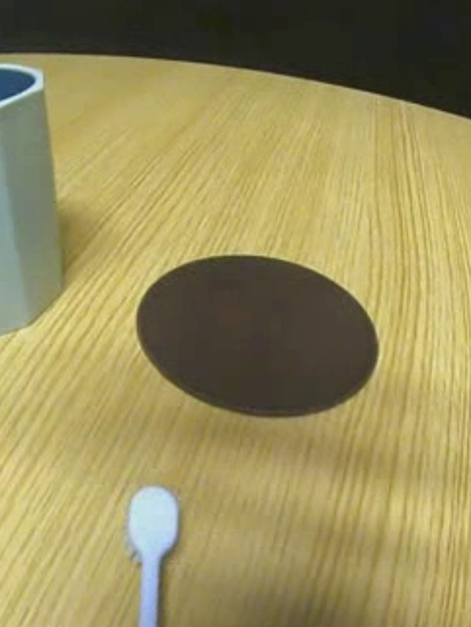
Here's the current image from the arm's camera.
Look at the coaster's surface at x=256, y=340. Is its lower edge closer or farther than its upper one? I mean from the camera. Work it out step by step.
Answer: Normal (right, down, forward): [0.13, -0.74, -0.66]
Result: closer
